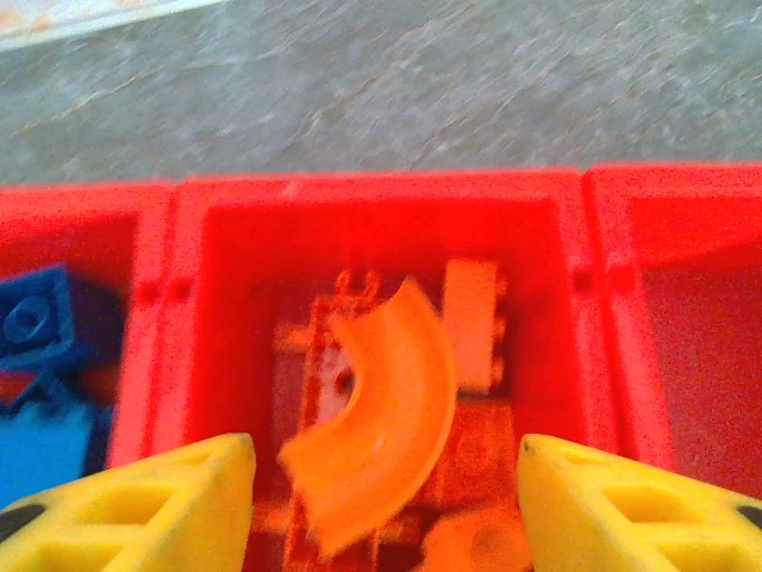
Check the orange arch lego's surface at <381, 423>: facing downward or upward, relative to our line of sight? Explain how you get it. Normal (right, down, forward): x=-0.08, y=-0.43, z=-0.90
Result: Upward
